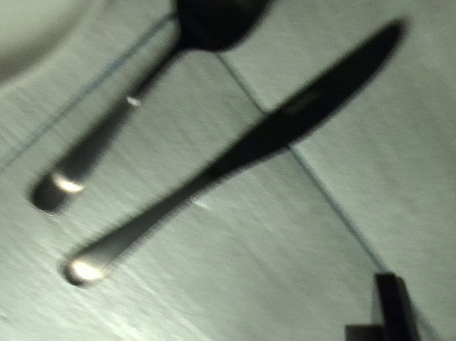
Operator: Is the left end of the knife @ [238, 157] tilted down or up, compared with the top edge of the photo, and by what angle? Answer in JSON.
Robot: {"direction": "down", "degrees": 35}
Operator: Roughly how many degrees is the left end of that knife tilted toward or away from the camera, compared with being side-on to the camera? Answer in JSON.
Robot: {"direction": "away", "degrees": 16}
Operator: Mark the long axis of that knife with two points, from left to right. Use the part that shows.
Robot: [65, 277] and [411, 35]
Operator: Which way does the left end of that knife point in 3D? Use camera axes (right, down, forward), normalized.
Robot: x=-0.79, y=0.55, z=0.27
